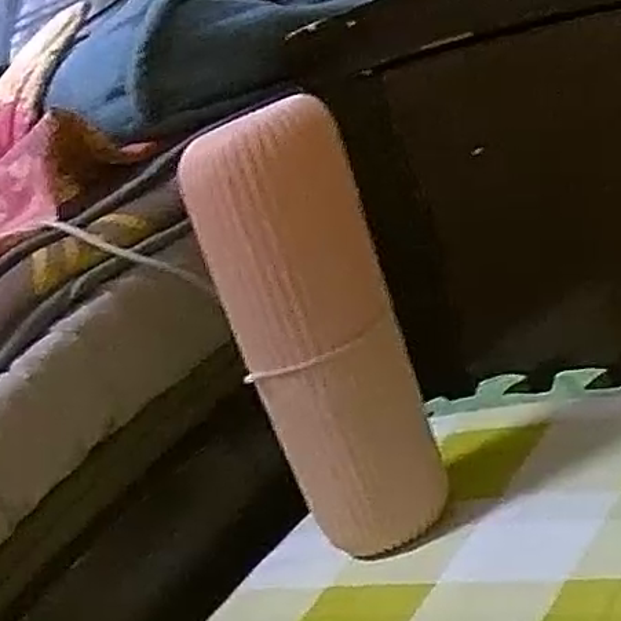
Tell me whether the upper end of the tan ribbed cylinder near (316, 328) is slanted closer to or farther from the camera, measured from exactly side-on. Closer.
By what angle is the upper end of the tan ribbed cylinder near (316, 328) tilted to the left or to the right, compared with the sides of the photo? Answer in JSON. {"direction": "left", "degrees": 19}
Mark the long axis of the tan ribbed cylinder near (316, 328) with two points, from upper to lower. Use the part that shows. (248, 113) and (398, 545)
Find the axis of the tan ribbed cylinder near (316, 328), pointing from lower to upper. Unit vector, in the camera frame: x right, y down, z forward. (-0.35, -0.90, -0.25)
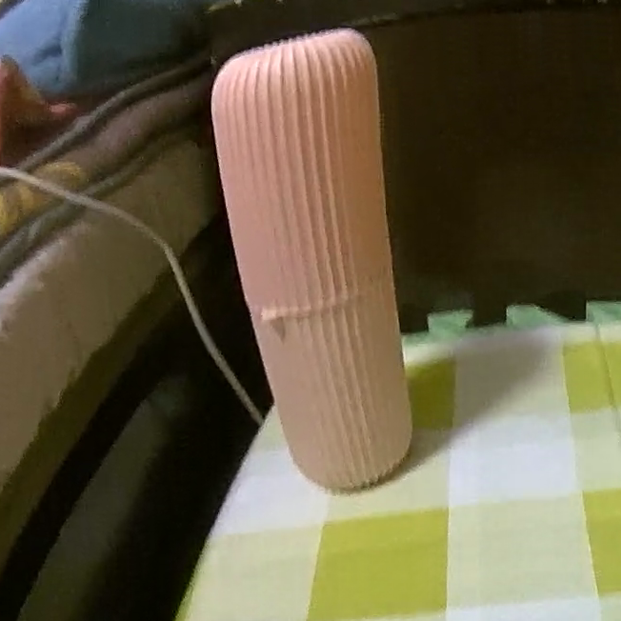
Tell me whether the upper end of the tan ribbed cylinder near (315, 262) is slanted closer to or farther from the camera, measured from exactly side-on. Closer.
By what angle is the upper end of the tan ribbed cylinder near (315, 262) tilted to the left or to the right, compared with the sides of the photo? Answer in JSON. {"direction": "left", "degrees": 10}
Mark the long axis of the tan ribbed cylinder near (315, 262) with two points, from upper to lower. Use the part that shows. (288, 40) and (365, 485)
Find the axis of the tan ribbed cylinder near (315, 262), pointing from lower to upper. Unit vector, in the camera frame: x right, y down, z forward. (-0.23, -0.88, -0.42)
